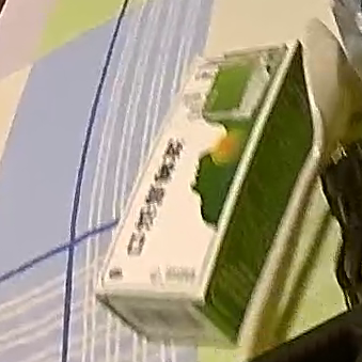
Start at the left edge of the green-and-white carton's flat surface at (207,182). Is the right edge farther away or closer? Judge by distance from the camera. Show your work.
Normal (right, down, forward): x=-0.54, y=-0.61, z=-0.58
Result: Closer.
